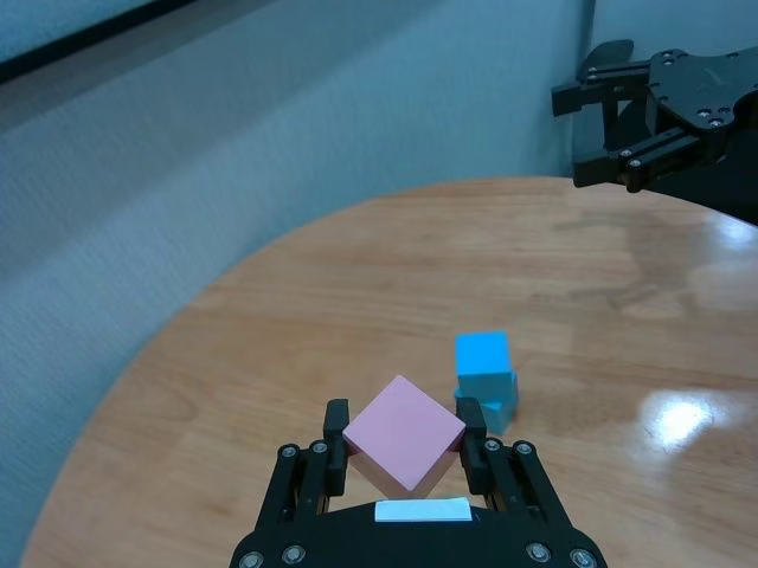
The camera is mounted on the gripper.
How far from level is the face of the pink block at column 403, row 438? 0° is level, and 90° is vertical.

16 degrees

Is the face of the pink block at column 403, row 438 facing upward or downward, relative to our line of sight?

Upward

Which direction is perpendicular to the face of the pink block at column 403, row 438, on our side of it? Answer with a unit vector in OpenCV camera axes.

(0.00, -0.64, -0.77)

